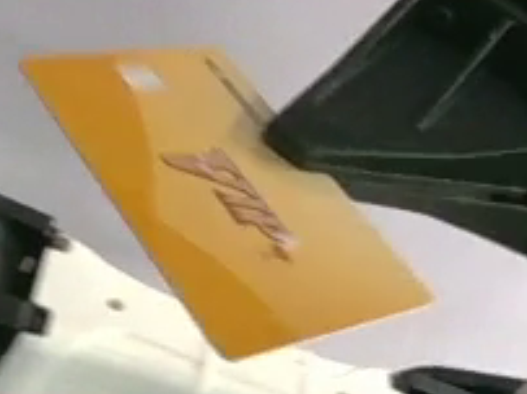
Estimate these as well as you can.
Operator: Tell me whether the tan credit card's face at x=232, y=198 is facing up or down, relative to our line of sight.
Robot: up
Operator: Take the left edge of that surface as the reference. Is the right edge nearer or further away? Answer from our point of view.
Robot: further away
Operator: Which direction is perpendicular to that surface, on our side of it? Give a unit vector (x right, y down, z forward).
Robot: [0.36, -0.71, -0.61]
